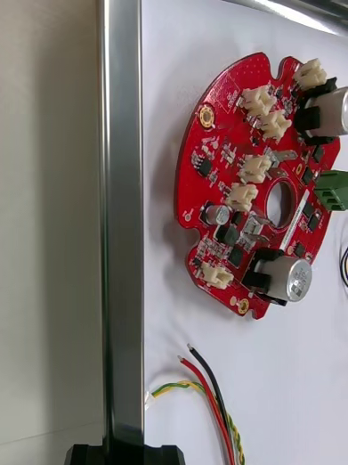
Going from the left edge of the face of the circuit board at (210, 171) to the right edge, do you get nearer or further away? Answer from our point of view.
further away
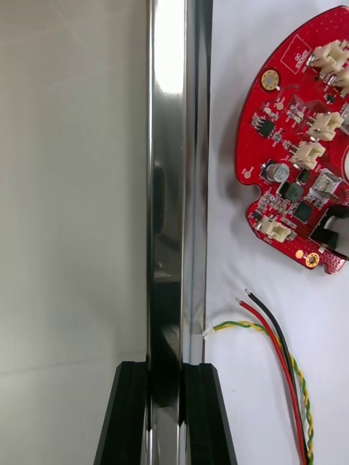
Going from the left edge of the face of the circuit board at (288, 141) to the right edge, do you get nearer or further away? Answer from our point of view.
further away
